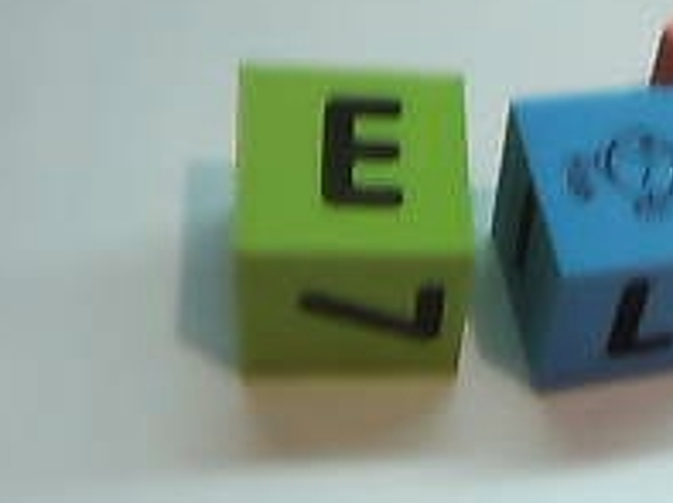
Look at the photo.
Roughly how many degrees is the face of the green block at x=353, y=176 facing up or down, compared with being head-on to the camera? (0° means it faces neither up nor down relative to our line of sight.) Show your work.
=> Normal (right, down, forward): (0.01, -0.57, -0.82)
Result: Up by 37 degrees
